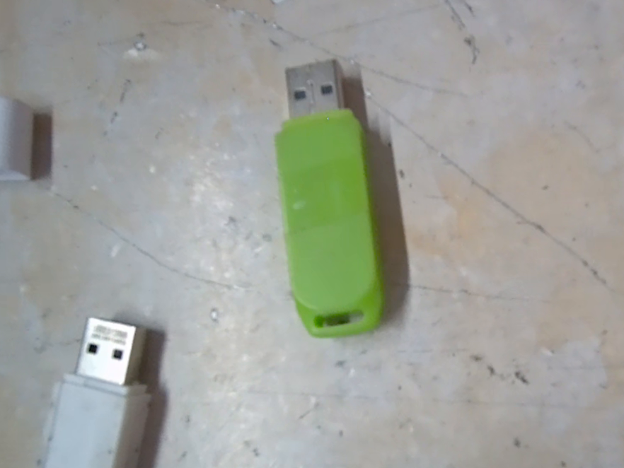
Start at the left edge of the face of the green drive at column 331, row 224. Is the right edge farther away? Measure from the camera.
No.
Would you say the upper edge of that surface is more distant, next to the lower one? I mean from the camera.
Yes.
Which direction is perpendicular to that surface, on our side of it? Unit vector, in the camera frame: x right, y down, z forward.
[-0.34, -0.24, -0.91]
